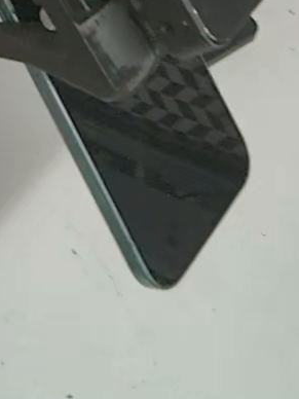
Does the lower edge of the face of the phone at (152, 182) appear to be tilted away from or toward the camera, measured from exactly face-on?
Toward.

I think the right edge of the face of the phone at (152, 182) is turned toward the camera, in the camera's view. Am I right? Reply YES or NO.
NO

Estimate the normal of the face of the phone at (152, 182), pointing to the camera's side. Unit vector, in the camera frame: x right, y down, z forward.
(0.49, -0.19, -0.85)

